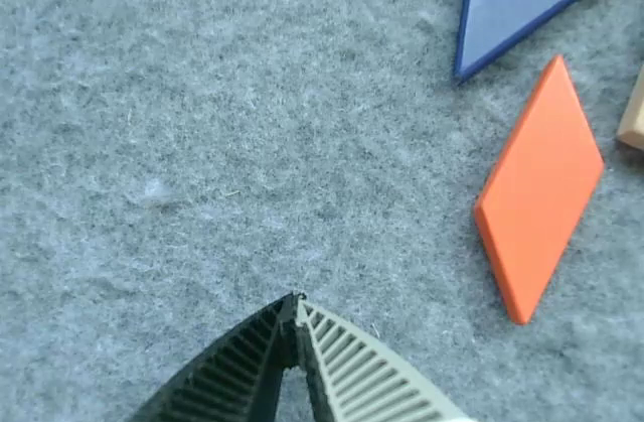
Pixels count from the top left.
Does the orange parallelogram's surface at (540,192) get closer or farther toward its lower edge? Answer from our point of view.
closer

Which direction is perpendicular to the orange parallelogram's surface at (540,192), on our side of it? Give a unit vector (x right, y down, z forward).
(-0.06, -0.13, -0.99)

